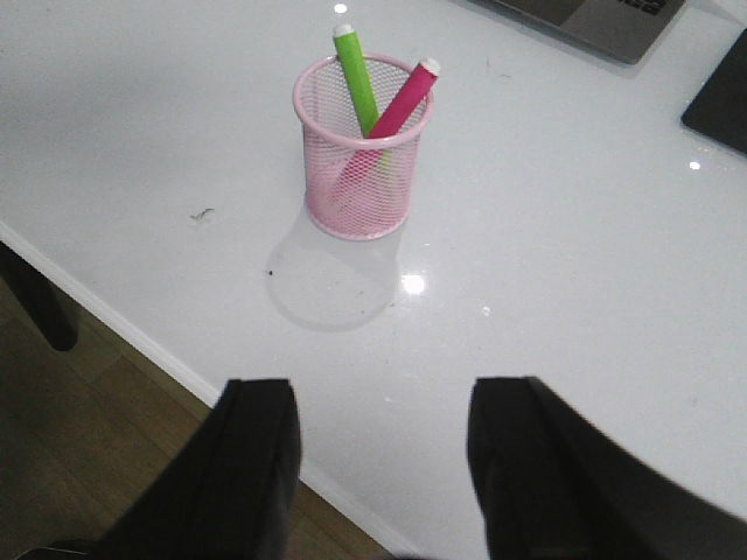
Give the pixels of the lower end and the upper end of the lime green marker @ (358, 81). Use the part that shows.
(373, 134) and (342, 23)
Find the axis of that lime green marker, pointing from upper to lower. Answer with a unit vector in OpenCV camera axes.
(0.26, 0.82, 0.50)
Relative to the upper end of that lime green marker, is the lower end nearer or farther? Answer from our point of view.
farther
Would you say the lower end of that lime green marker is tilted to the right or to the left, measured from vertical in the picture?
right
